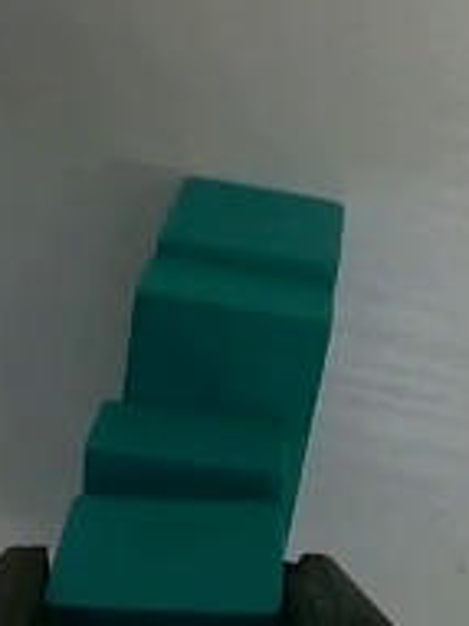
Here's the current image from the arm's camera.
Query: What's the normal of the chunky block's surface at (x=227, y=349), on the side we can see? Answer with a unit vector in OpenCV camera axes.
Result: (-0.11, 0.37, -0.92)
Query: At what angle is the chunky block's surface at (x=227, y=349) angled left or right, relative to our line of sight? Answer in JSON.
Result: {"direction": "left", "degrees": 7}
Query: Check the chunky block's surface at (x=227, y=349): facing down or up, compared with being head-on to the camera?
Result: Down.
